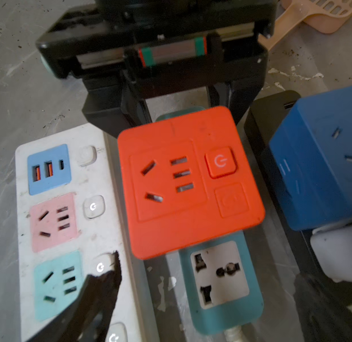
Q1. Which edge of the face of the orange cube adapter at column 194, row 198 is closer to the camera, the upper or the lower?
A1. lower

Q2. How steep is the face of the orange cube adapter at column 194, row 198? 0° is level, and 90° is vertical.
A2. 0 deg

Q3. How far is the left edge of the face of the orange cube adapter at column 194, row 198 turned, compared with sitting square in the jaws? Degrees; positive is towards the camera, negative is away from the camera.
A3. -1

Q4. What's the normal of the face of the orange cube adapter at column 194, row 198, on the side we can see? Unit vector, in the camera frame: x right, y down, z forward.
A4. x=-0.16, y=-0.32, z=-0.93

